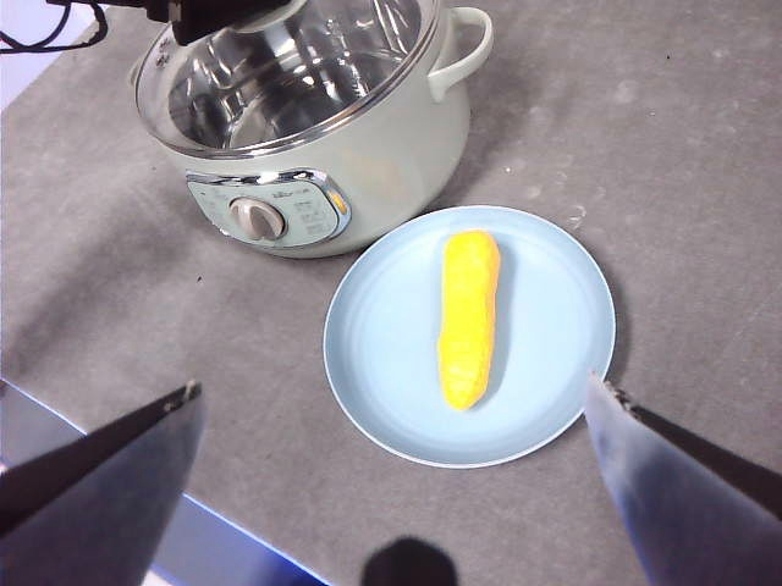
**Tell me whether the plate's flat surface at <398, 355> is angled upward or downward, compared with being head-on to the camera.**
up

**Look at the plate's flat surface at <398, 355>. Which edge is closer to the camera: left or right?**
right

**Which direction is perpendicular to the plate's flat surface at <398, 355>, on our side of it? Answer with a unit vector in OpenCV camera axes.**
x=-0.26, y=-0.51, z=-0.82

